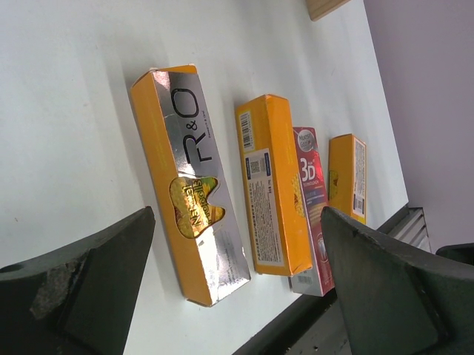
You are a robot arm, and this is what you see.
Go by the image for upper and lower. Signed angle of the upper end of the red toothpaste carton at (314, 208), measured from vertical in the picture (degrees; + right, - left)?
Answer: -6
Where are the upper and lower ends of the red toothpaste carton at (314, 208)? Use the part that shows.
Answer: (304, 126) and (323, 295)
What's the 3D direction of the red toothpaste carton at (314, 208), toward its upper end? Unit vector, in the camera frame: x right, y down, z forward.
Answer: [-0.07, -0.99, 0.16]
